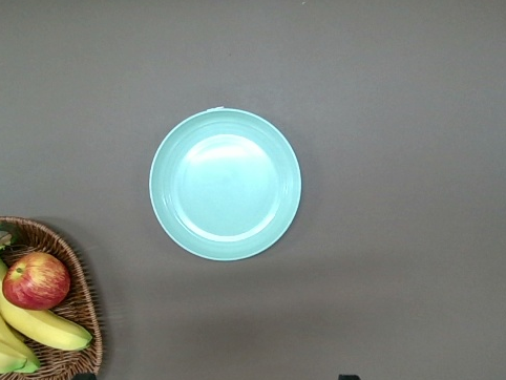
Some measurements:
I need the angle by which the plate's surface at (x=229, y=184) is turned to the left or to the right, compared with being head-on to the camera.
3 degrees left
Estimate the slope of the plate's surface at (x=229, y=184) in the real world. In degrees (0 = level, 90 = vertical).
0 degrees
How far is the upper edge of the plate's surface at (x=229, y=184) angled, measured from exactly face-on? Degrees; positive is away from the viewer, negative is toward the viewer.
1
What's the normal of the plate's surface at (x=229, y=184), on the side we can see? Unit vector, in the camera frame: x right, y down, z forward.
[0.00, 0.00, -1.00]
